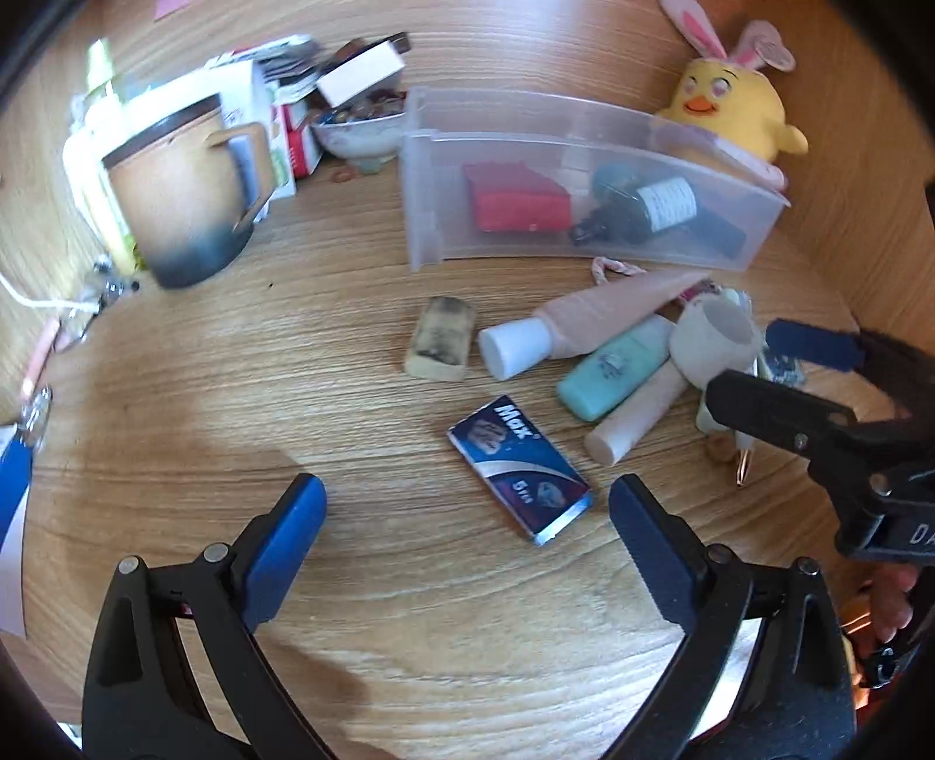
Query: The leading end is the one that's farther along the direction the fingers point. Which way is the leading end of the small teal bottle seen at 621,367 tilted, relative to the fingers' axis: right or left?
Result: Right.
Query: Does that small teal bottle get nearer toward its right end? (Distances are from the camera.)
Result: No.
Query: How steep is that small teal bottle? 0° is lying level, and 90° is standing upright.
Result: 3 degrees.
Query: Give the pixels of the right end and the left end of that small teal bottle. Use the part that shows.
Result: 670,321 and 569,411
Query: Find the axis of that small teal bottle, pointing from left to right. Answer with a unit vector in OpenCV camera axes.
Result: x=0.79, y=-0.51, z=0.33
